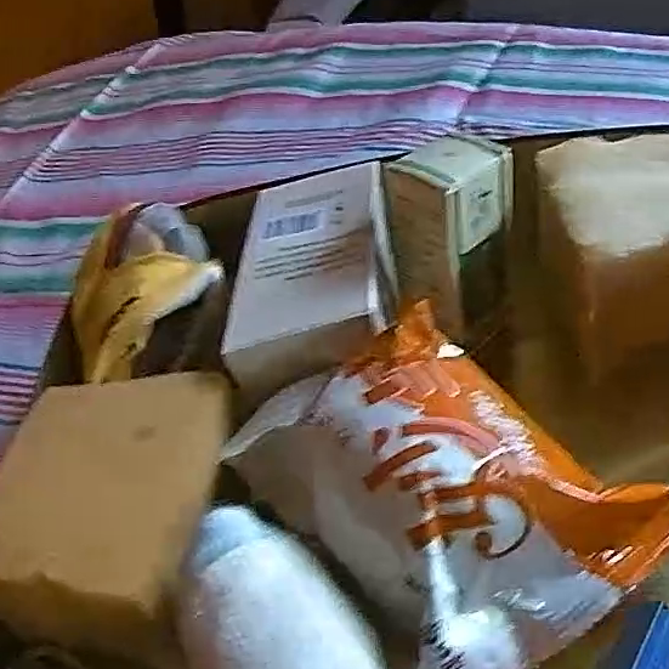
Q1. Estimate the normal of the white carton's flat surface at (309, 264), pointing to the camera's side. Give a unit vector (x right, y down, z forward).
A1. x=-0.27, y=-0.75, z=-0.60

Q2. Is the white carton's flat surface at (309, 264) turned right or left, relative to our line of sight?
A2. left

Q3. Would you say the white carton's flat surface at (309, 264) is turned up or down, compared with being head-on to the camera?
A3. up

